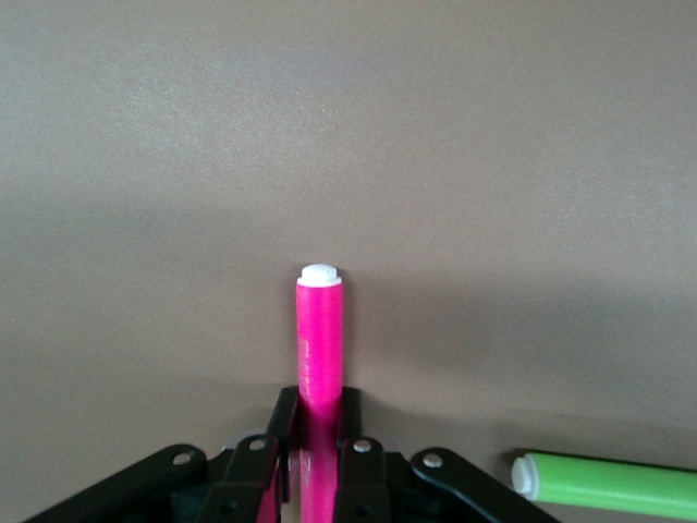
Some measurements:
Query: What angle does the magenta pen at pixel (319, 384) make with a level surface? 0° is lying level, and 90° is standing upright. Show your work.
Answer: Ends: upper (319, 264); lower (319, 522)
Axis, lower to upper (right, down, forward): x=0.01, y=-0.99, z=-0.12
Up: x=-0.07, y=0.11, z=-0.99
Result: 0 degrees
